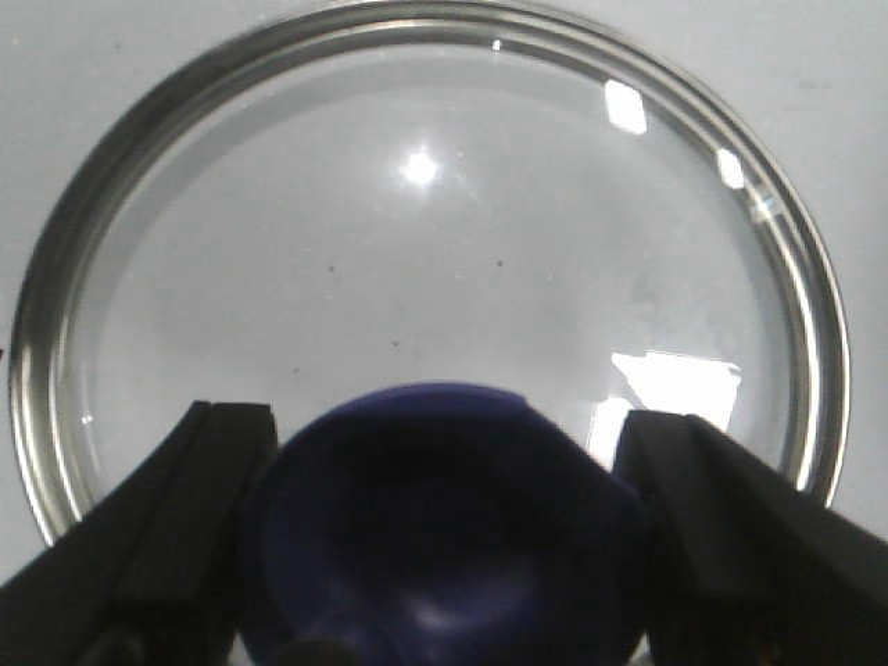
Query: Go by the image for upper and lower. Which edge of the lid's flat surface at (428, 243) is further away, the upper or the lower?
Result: Lower
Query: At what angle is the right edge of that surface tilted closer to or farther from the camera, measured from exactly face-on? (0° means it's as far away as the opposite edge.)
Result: 0°
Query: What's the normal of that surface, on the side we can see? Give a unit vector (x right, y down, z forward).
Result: [0.01, 0.27, -0.96]
